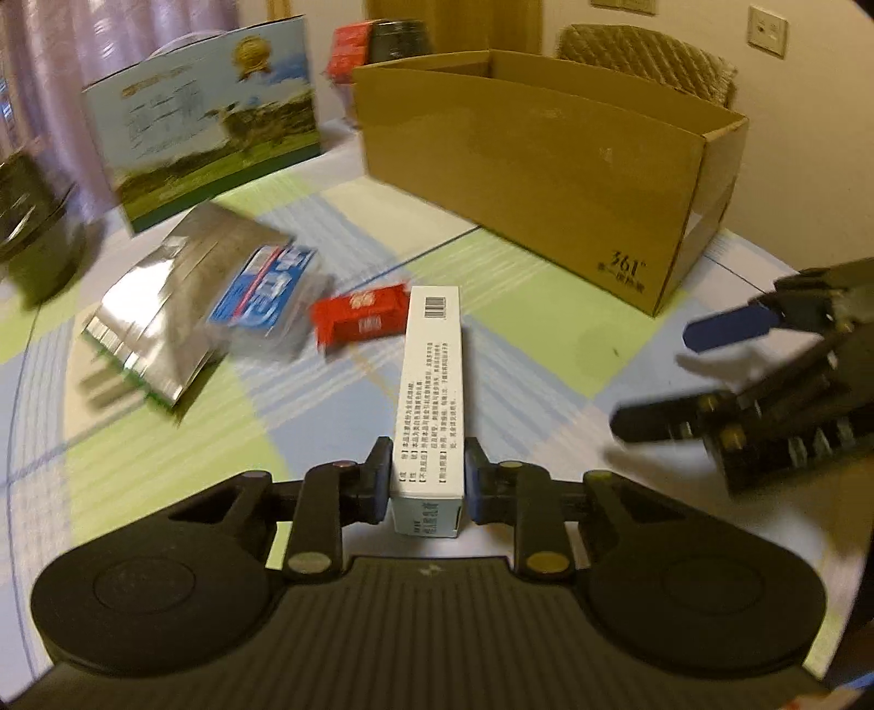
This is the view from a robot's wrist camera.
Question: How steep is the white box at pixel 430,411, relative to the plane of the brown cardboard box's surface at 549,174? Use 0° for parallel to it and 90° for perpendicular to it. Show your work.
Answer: Ends: upper 435,286; lower 426,536
Axis, lower to upper (right, down, forward): x=0.02, y=-0.69, z=0.72
Other normal: x=-0.73, y=0.54, z=-0.42
Result: 43°

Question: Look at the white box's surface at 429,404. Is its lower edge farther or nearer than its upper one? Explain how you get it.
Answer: Normal (right, down, forward): x=0.01, y=-0.73, z=-0.68
Result: nearer

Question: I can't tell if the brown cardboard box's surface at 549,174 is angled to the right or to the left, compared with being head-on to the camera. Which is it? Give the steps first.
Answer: Normal (right, down, forward): x=-0.73, y=0.54, z=-0.42
Result: to the left

